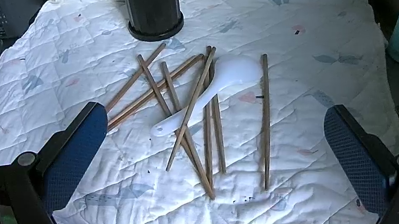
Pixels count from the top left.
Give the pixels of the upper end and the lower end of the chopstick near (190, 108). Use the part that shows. (214, 47) and (166, 170)
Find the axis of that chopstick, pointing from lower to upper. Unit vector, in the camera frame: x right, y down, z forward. x=0.28, y=-0.79, z=0.55
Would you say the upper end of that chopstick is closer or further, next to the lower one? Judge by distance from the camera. Further
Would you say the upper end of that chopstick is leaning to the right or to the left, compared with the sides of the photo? To the right
